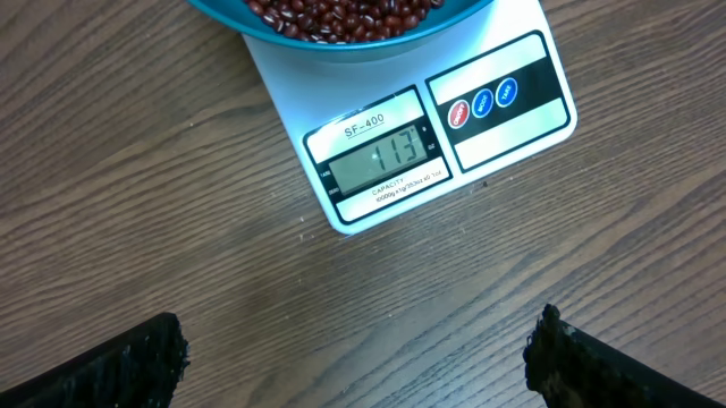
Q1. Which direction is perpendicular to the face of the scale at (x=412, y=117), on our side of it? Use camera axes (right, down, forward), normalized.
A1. [0.02, 0.15, -0.99]

